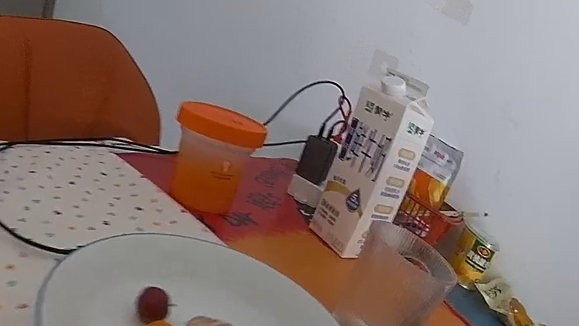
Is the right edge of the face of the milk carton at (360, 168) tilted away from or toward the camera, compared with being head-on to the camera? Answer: toward the camera
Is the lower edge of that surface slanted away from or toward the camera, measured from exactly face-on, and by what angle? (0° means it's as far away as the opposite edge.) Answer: toward the camera by 8°
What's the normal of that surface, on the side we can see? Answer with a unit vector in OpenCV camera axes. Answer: x=-0.71, y=-0.11, z=-0.70
